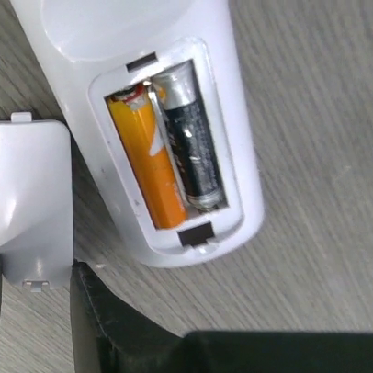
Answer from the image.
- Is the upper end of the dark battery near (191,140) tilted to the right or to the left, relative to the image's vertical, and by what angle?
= left by 14 degrees
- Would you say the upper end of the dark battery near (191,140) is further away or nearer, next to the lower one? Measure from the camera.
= nearer
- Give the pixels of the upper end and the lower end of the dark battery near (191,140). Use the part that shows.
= (173,66) and (208,211)
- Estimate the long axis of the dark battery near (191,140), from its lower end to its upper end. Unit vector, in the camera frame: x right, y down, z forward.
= x=-0.21, y=-0.77, z=-0.61
